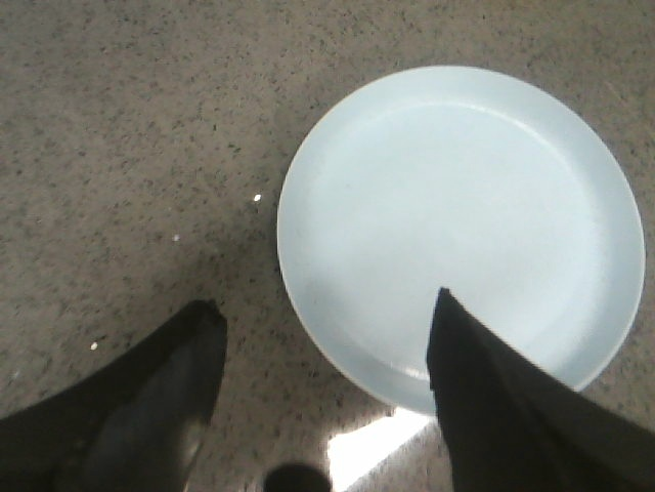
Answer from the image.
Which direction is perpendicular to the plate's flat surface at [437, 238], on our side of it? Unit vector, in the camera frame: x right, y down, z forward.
x=0.08, y=-0.19, z=-0.98

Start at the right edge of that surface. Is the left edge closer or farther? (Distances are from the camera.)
Closer

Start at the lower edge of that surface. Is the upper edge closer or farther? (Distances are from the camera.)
Farther

